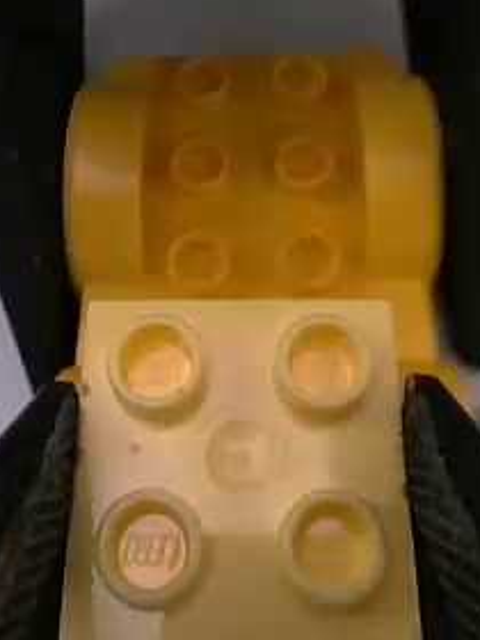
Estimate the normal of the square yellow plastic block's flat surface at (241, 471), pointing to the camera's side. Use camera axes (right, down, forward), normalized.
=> (-0.05, -0.26, -0.96)
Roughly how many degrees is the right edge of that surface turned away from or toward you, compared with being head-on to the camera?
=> Toward by 3°
